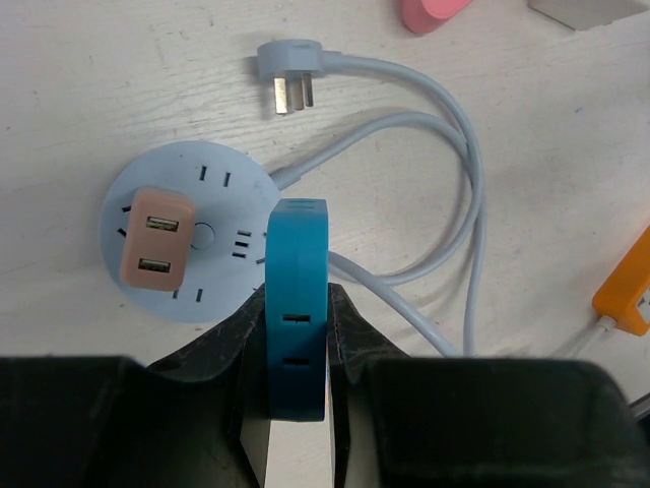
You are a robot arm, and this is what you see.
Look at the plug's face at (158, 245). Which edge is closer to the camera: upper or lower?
The upper edge
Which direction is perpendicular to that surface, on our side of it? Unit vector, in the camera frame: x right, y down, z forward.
[0.39, 0.18, -0.90]
